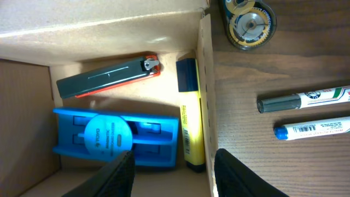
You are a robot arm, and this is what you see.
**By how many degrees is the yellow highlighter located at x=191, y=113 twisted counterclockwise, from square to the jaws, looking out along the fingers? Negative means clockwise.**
6

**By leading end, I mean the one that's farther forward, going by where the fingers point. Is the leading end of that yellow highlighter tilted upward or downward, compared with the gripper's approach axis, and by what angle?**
upward by 68°

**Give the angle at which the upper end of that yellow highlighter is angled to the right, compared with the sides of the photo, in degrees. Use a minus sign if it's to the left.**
-5

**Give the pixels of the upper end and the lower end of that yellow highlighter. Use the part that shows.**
x=186, y=58 and x=196, y=172

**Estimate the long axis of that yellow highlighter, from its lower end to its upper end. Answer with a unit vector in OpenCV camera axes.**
x=-0.09, y=-1.00, z=-0.04

